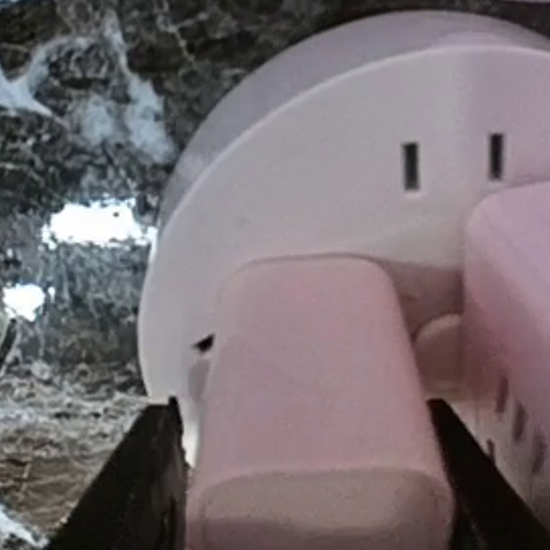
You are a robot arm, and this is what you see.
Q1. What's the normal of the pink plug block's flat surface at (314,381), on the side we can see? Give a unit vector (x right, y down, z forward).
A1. (-0.05, -0.86, -0.51)

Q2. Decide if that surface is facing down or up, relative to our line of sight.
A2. Up.

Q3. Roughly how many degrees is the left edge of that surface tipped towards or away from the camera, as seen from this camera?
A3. Away by 3 deg.

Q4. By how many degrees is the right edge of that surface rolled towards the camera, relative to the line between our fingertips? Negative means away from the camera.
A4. 1

